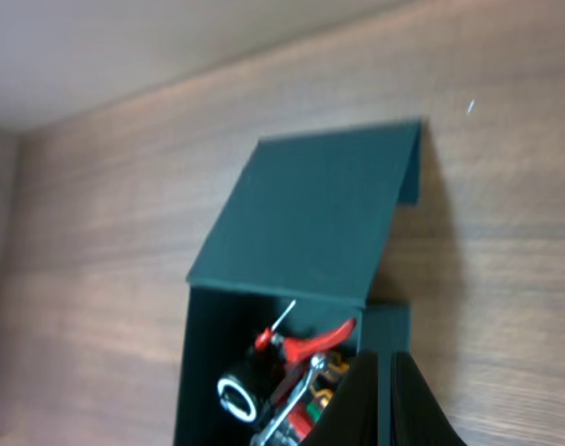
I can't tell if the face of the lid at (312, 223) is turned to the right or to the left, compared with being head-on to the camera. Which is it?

Left.

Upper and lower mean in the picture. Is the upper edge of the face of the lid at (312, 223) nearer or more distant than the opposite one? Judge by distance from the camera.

More distant.

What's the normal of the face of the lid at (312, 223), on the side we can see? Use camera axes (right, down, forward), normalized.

(-0.57, -0.53, -0.62)

